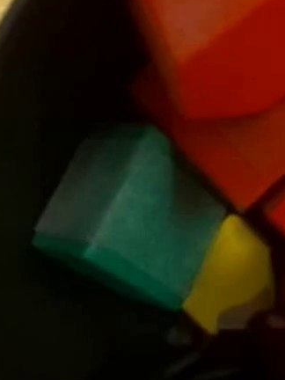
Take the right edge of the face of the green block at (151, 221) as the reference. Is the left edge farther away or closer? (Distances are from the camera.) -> closer
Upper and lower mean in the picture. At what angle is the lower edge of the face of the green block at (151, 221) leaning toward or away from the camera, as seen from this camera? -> 4 deg toward the camera
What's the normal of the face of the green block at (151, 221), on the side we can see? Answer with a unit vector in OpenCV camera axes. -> (0.52, -0.09, -0.85)
